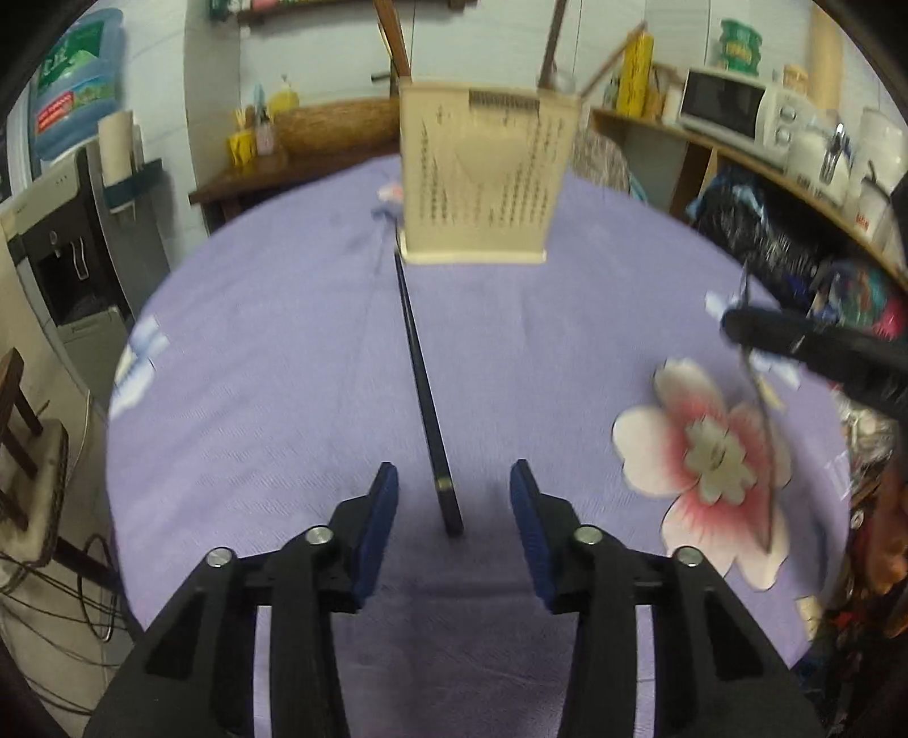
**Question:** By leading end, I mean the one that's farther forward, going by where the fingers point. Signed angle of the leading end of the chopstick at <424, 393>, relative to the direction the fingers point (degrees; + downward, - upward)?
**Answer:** -33

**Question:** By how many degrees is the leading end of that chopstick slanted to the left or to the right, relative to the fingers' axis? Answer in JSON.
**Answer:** {"direction": "left", "degrees": 15}

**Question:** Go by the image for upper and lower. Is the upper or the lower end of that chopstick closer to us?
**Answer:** the lower end

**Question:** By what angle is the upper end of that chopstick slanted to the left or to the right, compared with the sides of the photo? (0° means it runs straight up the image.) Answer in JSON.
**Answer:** {"direction": "left", "degrees": 12}

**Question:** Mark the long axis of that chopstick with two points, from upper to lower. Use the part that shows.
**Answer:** <395, 249> and <456, 536>

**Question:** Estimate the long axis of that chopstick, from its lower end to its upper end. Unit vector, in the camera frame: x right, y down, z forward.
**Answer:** (-0.21, -0.71, 0.67)

